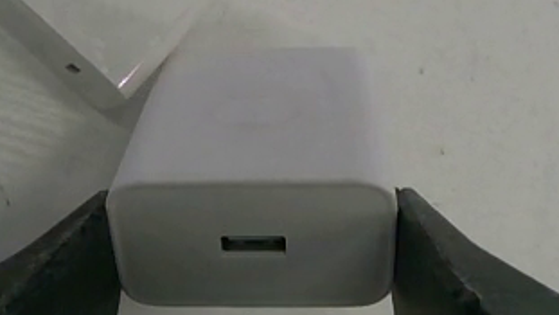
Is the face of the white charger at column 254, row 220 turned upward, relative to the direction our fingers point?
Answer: Yes
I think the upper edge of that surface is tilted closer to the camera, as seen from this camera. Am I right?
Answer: Yes
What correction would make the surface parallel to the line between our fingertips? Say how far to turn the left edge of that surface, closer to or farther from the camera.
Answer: Turn it closer to the camera by 2 degrees
